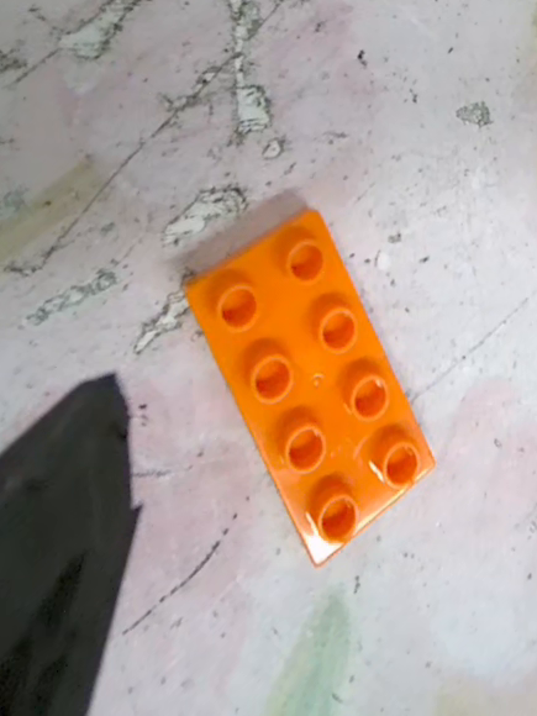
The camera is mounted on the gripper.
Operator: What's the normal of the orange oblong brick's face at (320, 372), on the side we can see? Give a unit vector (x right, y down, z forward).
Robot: [0.21, 0.21, -0.96]
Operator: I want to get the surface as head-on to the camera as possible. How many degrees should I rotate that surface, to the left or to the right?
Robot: Turn it left by 16°.
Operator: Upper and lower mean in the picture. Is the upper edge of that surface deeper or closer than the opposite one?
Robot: Closer.
